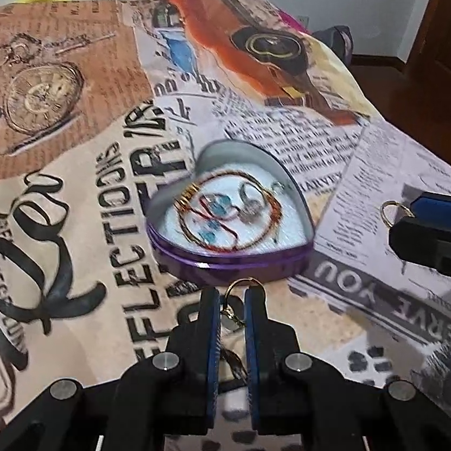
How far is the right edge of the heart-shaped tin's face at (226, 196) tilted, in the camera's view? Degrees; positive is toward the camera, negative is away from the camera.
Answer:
-7
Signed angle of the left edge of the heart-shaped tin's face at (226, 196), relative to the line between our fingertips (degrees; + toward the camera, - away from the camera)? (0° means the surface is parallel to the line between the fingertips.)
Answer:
6
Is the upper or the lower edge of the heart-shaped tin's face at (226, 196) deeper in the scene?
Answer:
upper
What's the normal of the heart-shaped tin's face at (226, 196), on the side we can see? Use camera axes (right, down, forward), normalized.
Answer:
[0.10, -0.45, -0.89]
